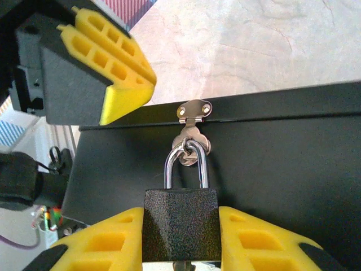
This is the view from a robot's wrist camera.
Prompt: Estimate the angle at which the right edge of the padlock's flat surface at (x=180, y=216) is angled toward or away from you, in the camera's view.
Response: toward by 5°

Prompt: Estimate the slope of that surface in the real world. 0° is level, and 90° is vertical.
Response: 27°

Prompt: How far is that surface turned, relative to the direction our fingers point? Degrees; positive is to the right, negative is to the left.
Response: -6

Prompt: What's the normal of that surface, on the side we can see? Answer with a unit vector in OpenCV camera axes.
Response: (-0.09, -0.22, -0.97)

